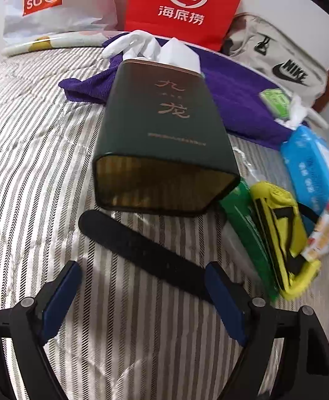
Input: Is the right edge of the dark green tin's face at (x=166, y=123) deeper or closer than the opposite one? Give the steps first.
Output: Normal (right, down, forward): [0.25, -0.43, -0.86]
Result: Deeper.
